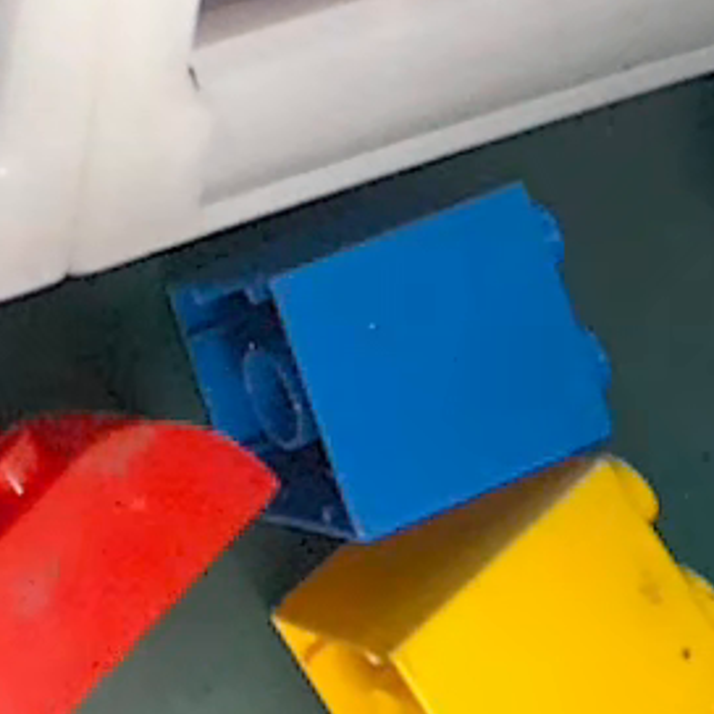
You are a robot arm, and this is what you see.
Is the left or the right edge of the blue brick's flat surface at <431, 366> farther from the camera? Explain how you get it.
Normal (right, down, forward): [0.49, 0.04, -0.87]
Result: the right edge

